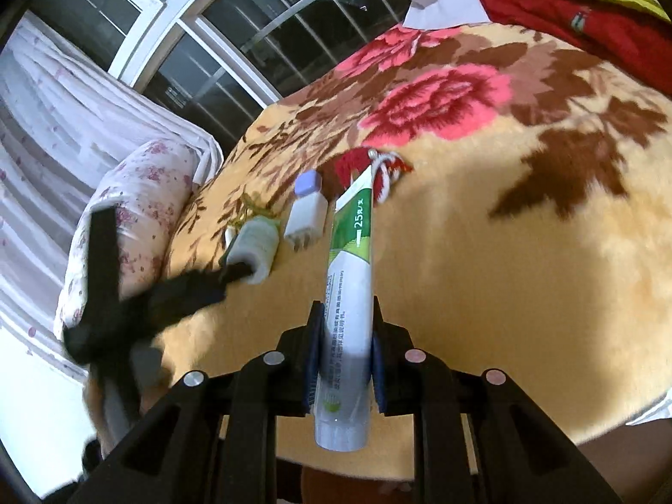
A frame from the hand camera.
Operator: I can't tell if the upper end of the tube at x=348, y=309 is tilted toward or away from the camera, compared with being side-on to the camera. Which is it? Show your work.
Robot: Ends: upper x=357, y=166; lower x=338, y=451
Axis, lower to upper (right, down, forward): [0.08, -0.90, 0.44]
Result: Away
